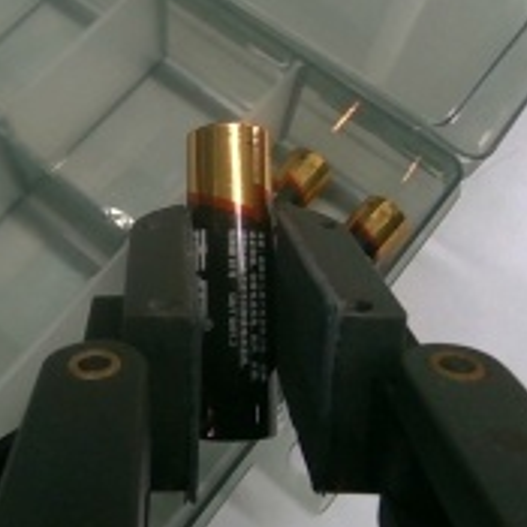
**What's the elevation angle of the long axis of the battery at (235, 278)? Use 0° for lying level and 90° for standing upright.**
10°.

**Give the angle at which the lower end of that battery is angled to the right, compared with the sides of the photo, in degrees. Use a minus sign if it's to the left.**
2

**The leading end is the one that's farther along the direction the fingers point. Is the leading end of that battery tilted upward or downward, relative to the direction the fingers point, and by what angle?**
62° up.

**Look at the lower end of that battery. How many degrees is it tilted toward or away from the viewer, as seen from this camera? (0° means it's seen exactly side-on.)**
7° toward.

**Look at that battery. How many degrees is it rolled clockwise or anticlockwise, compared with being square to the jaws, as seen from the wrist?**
1° anticlockwise.

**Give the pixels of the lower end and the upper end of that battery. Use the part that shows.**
(240, 438) and (229, 124)

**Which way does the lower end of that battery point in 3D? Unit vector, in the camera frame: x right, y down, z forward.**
x=0.04, y=0.99, z=-0.13

